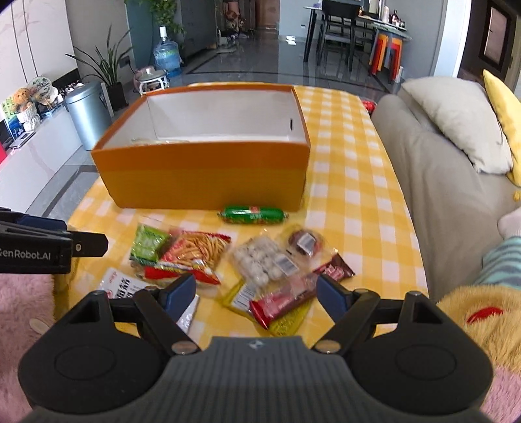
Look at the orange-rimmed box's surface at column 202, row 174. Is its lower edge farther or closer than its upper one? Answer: farther
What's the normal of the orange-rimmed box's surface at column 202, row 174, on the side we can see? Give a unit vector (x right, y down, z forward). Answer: x=-0.03, y=0.73, z=-0.68
